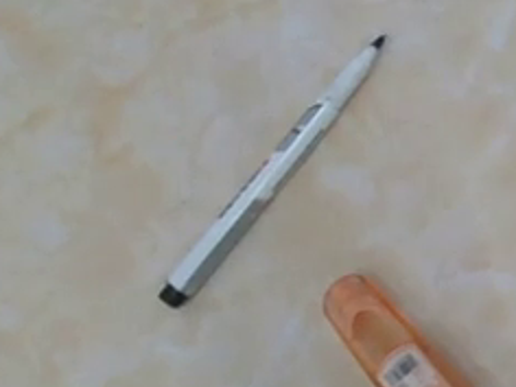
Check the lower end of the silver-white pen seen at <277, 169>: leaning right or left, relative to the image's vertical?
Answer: Left
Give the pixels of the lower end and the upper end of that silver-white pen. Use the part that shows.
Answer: <167, 303> and <385, 37>
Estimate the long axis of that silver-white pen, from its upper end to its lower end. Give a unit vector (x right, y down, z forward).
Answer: x=-0.62, y=0.78, z=0.02
